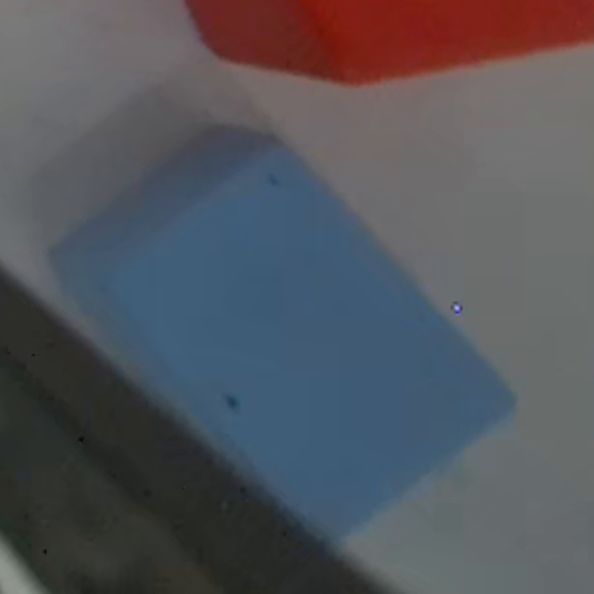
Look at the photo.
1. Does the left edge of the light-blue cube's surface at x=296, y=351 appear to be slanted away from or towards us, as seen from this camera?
towards us
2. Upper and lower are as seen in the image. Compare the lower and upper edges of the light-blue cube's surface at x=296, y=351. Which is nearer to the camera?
the upper edge
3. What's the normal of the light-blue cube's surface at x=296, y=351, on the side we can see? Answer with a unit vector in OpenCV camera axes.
x=0.46, y=0.13, z=-0.88
